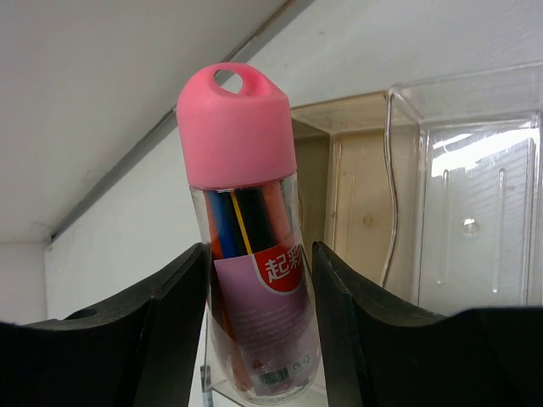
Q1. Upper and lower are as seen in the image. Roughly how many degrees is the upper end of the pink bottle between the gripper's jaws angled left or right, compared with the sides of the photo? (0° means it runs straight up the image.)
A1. left by 7°

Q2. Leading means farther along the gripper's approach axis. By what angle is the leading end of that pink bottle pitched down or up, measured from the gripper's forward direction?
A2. up by 53°

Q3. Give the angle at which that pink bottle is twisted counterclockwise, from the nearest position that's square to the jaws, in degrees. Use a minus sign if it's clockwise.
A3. 6

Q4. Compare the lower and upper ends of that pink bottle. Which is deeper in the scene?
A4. lower

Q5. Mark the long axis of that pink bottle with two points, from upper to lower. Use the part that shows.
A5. (231,62) and (273,404)

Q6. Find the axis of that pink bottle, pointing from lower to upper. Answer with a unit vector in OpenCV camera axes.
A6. [-0.10, -0.97, -0.22]

